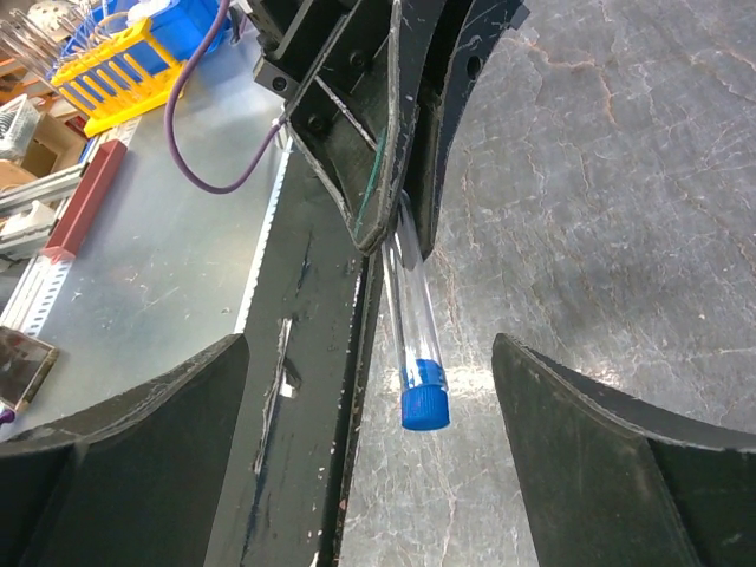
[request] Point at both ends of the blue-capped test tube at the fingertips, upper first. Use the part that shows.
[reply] 392,194 and 429,430
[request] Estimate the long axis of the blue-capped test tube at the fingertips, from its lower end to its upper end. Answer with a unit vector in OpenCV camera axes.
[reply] x=-0.09, y=-0.79, z=0.60
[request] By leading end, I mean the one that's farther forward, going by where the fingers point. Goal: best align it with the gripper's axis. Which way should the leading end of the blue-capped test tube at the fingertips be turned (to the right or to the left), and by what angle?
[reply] turn it right by 5 degrees
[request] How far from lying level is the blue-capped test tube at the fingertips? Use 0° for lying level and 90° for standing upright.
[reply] 4 degrees
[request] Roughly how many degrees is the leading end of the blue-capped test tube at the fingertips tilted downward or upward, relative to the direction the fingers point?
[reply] up by 3 degrees
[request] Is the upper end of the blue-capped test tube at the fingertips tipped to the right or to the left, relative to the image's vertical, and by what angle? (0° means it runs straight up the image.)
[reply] left by 9 degrees
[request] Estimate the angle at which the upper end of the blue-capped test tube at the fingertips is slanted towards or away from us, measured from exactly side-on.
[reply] away by 35 degrees
